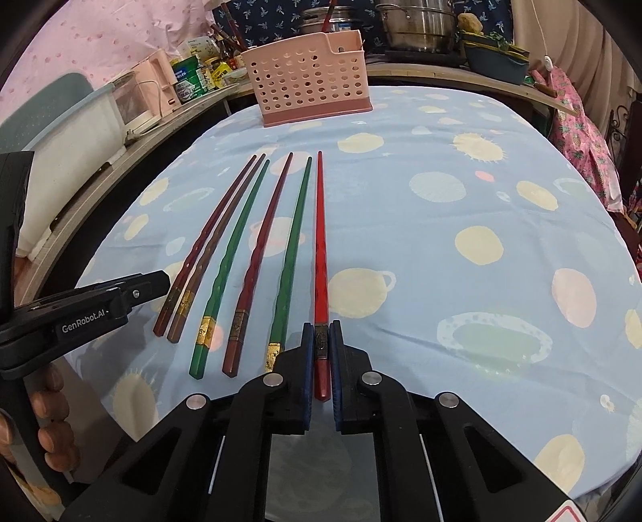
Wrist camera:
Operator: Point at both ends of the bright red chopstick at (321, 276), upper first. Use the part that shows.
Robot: (319, 151) and (323, 401)
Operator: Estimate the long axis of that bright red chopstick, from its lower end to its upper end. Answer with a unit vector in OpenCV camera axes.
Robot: x=-0.01, y=-0.75, z=0.66
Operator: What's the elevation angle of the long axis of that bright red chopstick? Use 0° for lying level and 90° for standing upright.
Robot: 2°
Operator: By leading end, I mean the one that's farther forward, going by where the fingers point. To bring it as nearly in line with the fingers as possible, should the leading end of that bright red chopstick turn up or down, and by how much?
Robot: turn it down by 36°
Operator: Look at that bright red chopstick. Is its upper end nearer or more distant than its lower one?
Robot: more distant
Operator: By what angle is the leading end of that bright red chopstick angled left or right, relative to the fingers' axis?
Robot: left by 1°
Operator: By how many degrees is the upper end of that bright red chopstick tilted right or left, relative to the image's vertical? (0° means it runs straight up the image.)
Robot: left by 1°
